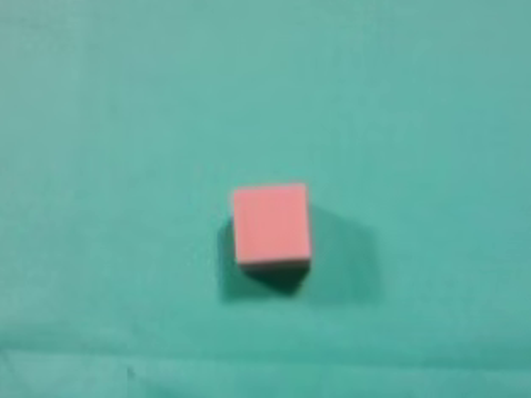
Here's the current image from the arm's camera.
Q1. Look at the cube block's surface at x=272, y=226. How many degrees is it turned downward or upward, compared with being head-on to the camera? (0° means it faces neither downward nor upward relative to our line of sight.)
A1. 14° up

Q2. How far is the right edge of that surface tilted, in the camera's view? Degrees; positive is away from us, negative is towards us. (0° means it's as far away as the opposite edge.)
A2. -4

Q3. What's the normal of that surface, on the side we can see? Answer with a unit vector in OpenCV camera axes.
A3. (-0.07, -0.27, -0.96)

